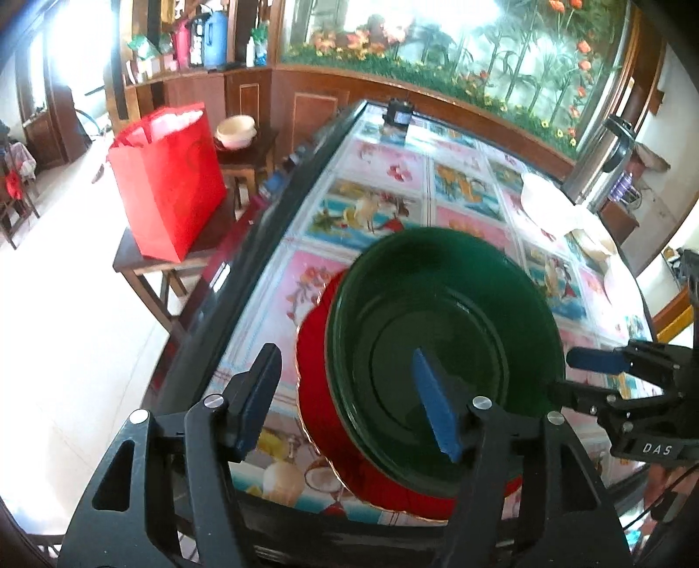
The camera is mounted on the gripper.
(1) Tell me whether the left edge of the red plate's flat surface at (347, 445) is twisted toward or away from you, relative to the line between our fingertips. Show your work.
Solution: Normal (right, down, forward): [0.19, -0.62, -0.76]
Line between the fingertips: [1.00, 0.01, 0.03]
Result: toward me
